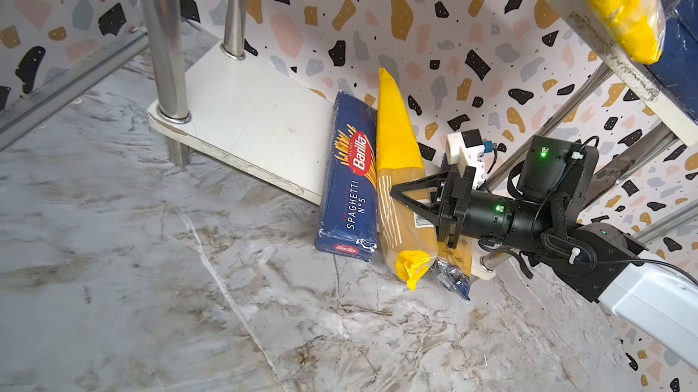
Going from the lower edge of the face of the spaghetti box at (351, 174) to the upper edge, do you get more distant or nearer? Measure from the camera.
More distant
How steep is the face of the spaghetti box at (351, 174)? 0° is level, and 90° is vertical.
2 deg
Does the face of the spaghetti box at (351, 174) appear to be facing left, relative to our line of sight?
No
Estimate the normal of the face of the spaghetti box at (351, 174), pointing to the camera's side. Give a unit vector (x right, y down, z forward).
[0.38, -0.60, -0.70]
